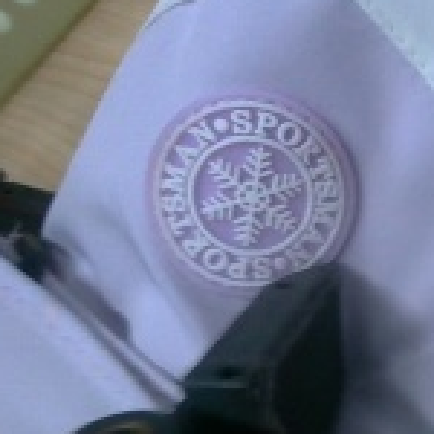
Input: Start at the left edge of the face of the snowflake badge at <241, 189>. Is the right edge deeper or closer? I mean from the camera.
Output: Closer
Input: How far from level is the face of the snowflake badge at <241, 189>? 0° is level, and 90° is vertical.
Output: 37 degrees
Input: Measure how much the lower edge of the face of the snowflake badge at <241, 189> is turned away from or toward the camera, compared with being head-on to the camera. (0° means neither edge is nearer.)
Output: 3 degrees toward the camera
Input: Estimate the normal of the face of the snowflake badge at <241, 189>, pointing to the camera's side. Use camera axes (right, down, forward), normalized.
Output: [-0.35, -0.01, -0.94]
